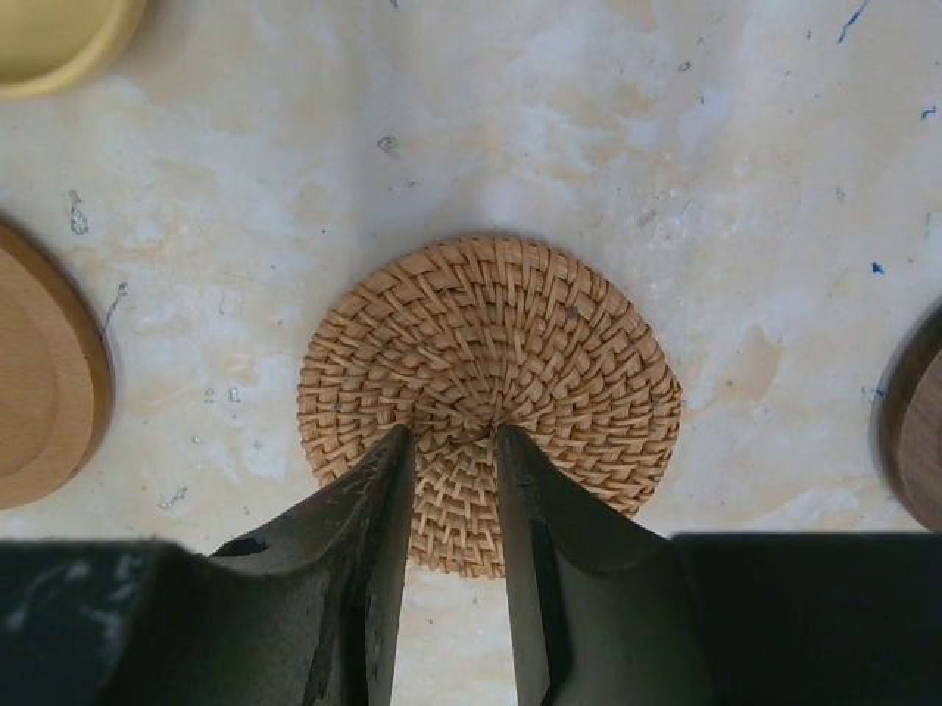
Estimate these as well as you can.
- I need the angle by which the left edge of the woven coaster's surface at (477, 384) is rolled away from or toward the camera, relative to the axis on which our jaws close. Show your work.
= Normal (right, down, forward): (-0.02, 0.32, -0.95)
Line between the fingertips: (1.00, 0.01, 0.01)
Result: 2° away
